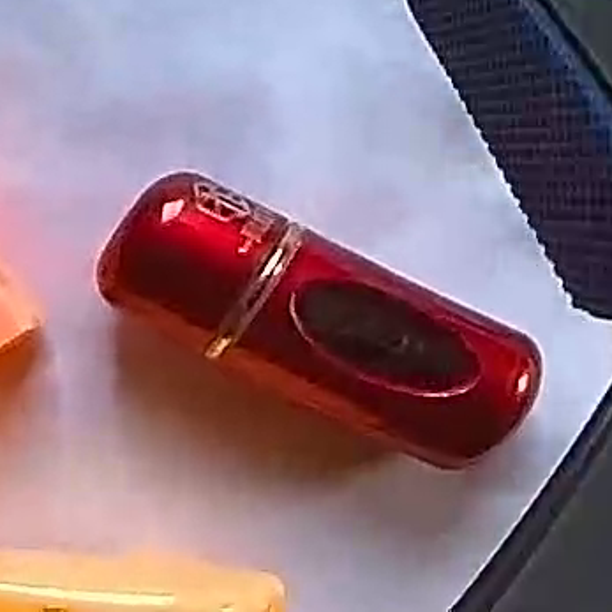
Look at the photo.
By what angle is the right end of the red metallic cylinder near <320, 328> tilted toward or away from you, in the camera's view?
Away from me by 7 deg

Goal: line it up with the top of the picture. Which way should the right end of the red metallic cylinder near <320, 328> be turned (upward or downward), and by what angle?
Turn it upward by 27 deg

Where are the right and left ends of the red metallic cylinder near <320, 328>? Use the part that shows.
<522, 419> and <123, 220>

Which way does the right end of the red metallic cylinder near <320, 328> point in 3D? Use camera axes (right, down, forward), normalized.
(0.86, 0.51, 0.09)

